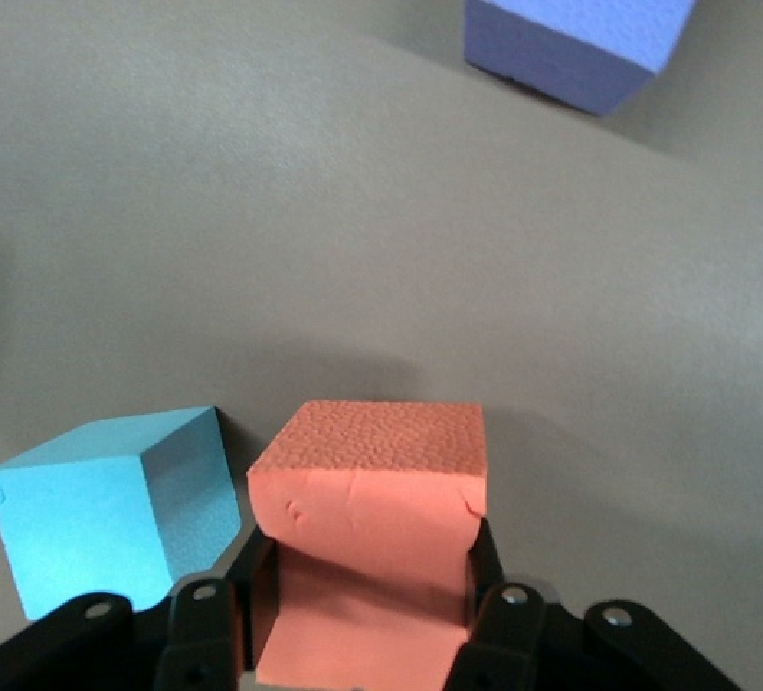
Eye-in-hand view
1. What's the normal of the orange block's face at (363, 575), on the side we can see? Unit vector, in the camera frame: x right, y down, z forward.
[-0.06, 0.21, -0.98]
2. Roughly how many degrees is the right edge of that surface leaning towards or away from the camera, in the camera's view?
Towards by 6 degrees.
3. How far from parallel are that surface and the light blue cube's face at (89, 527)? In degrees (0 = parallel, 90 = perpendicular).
6 degrees.
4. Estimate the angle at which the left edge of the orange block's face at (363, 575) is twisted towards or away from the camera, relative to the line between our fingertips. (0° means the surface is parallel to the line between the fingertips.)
Away by 1 degree.
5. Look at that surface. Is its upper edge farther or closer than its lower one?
Closer.
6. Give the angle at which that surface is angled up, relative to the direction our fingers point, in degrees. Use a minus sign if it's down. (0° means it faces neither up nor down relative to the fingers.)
-8
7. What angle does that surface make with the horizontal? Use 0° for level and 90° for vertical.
6 degrees.
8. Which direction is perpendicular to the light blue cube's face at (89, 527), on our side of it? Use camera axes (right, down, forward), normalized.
[-0.15, 0.16, -0.98]
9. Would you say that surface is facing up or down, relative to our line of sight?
Down.
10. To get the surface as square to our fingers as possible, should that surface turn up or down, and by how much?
Turn it up by 5 degrees.
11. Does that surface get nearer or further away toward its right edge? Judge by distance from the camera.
Nearer.
